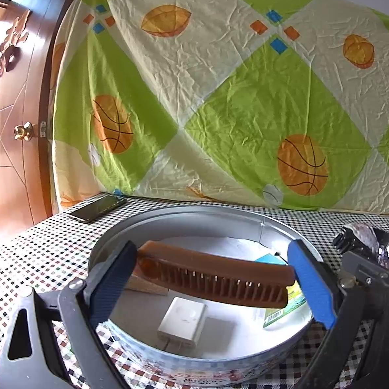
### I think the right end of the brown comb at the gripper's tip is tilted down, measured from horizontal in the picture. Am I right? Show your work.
Ends: right column 293, row 290; left column 136, row 256
Result: Yes

